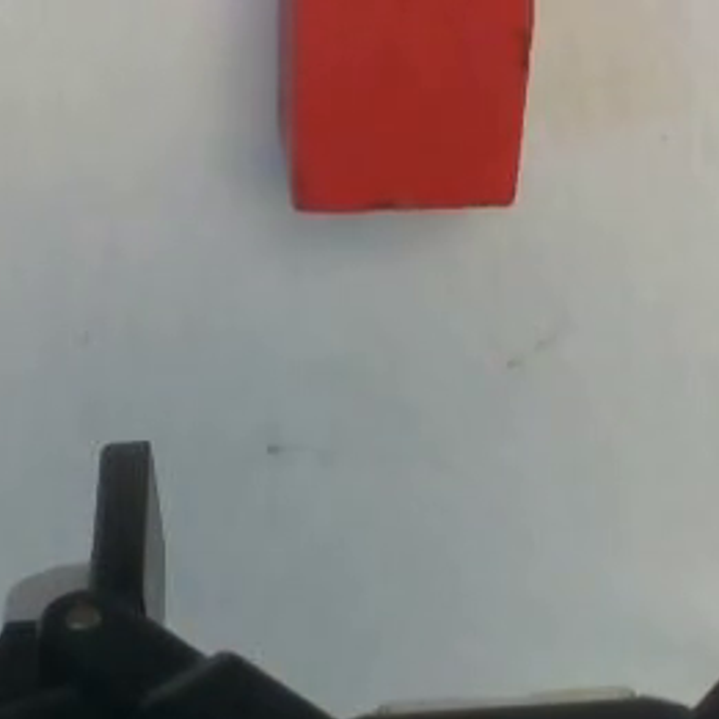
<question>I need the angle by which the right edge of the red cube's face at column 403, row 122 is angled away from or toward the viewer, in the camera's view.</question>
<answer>9 deg away</answer>
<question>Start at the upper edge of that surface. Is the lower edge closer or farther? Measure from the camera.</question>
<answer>farther</answer>
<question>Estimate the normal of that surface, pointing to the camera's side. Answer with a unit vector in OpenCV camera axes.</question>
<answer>(0.12, 0.52, -0.85)</answer>
